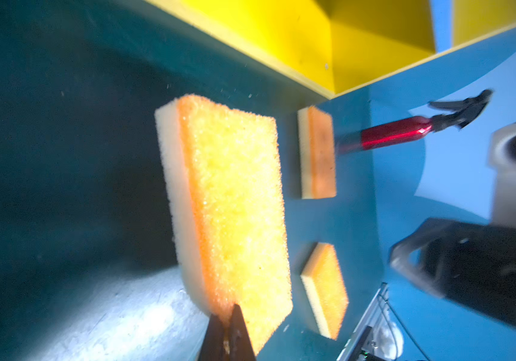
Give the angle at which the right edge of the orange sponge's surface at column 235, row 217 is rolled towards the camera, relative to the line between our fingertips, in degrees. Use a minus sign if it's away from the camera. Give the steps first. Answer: Normal (right, down, forward): [0.80, -0.14, -0.58]
Line between the fingertips: [0.98, 0.00, 0.18]
Result: -43
